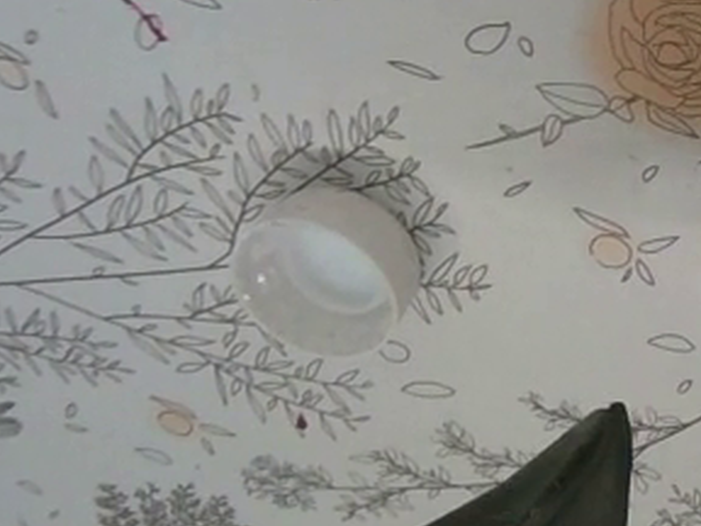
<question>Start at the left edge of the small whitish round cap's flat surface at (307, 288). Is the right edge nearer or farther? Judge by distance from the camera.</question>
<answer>nearer</answer>
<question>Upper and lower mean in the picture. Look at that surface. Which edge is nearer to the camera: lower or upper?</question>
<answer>the upper edge</answer>
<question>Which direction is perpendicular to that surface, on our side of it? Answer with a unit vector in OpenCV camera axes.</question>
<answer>(-0.46, 0.42, -0.78)</answer>
